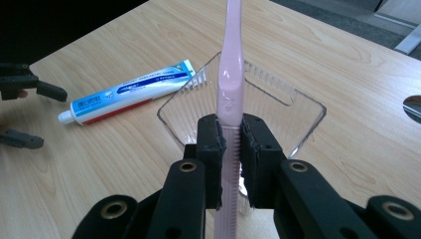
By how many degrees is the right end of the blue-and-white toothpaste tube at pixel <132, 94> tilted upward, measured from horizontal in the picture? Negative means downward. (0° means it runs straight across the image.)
21
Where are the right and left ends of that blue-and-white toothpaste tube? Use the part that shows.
<194, 70> and <60, 122>
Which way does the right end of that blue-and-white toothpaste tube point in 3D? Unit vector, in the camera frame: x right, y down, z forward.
[0.89, -0.40, 0.22]
